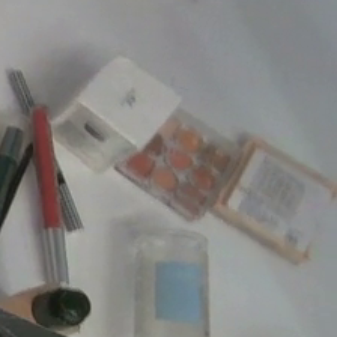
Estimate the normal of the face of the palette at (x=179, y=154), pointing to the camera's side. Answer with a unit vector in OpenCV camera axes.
x=0.57, y=-0.37, z=-0.74

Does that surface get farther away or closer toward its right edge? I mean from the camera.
farther away

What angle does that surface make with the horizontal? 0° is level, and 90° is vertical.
1°

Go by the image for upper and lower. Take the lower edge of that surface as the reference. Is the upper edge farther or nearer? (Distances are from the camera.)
farther

